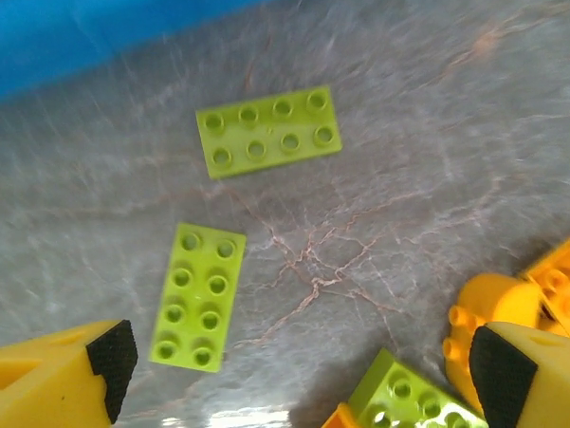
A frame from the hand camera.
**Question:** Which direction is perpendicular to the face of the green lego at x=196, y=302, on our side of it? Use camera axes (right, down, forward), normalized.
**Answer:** [0.04, -0.02, -1.00]

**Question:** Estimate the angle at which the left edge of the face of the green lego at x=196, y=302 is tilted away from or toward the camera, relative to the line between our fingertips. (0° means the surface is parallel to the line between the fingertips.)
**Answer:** 6° toward

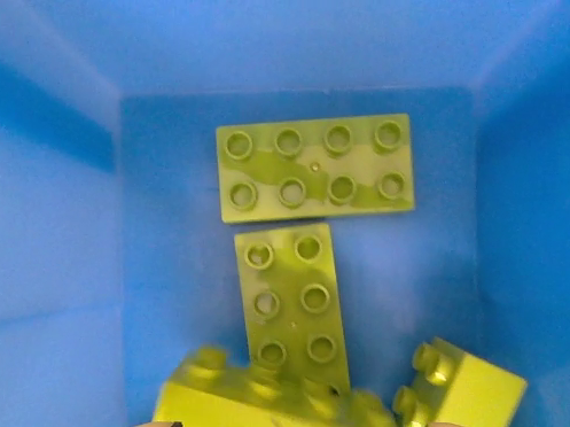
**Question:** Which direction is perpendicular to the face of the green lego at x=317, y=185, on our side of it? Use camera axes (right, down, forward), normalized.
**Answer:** [-0.03, -0.05, -1.00]

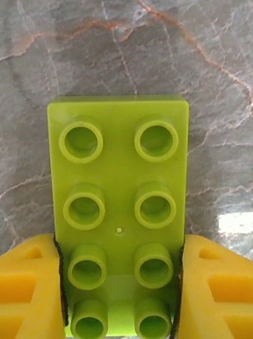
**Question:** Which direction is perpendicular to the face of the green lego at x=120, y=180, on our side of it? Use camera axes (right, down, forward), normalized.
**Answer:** [0.03, 0.34, -0.94]

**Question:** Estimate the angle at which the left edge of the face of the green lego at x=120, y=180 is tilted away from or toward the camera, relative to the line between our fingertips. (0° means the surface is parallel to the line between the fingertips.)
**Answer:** 1° toward

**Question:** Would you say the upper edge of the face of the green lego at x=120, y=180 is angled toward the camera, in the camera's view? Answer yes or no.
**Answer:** yes

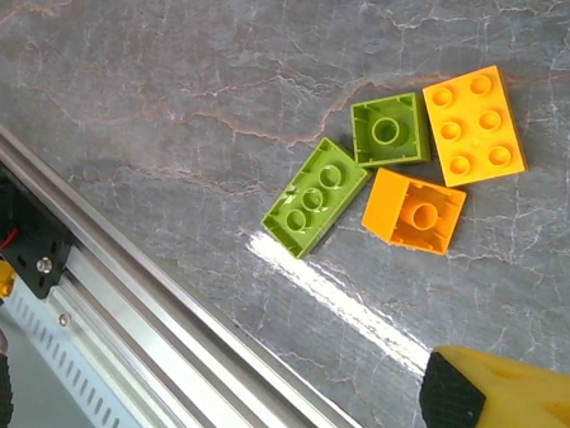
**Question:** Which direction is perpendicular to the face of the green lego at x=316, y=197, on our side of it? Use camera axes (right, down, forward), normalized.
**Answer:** [-0.51, 0.04, -0.86]

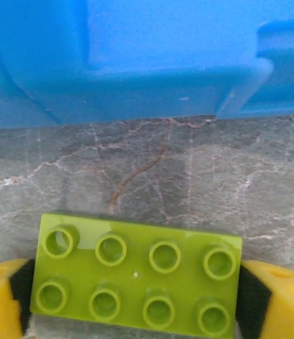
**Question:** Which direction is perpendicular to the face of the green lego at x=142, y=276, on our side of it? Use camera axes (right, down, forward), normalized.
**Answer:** [0.01, -0.08, -1.00]

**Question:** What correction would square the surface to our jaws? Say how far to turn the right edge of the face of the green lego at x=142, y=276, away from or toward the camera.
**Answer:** turn it 1° away from the camera

